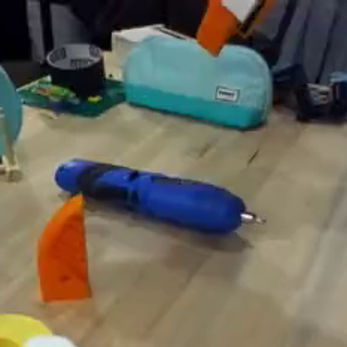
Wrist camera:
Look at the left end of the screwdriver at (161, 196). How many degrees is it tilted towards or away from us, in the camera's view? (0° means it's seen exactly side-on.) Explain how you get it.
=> Ends: left (56, 168); right (263, 223)
Axis, right to left (right, down, forward): [-0.89, -0.22, 0.40]
Result: away by 25 degrees
